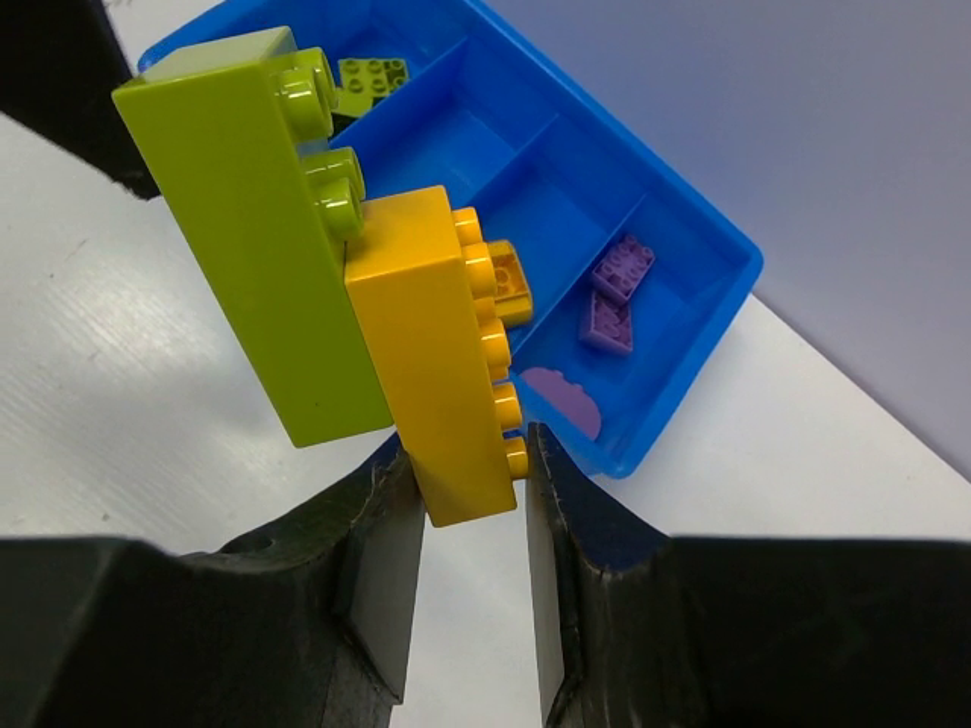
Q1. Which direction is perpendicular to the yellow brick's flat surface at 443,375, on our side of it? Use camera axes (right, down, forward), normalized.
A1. x=0.18, y=0.60, z=-0.78

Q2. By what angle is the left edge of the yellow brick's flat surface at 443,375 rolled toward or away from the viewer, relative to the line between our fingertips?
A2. Toward the viewer by 12°

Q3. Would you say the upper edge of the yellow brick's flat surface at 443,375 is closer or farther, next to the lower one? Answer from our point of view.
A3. Closer

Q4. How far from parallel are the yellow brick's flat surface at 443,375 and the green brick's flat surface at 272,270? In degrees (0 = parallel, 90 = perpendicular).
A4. 2°

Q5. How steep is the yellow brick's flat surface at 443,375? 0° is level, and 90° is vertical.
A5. 52°

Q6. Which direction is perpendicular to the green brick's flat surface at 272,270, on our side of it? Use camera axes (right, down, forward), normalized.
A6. x=0.15, y=0.58, z=-0.80

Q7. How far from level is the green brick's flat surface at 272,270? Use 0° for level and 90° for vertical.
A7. 51°

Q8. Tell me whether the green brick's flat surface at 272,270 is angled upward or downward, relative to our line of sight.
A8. Downward

